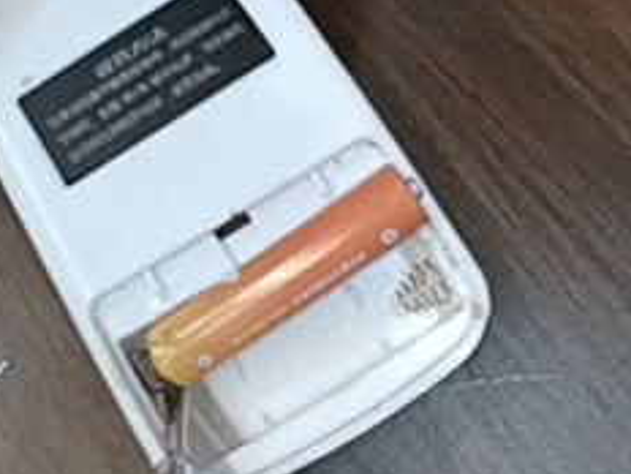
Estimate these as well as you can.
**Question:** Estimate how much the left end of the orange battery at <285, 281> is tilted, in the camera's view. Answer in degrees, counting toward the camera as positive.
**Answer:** -3

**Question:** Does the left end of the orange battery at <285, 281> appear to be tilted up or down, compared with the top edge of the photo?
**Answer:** Down

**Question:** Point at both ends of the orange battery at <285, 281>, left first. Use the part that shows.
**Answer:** <155, 369> and <413, 191>

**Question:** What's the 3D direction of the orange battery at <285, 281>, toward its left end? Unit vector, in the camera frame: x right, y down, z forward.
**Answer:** [-0.82, 0.57, 0.00]

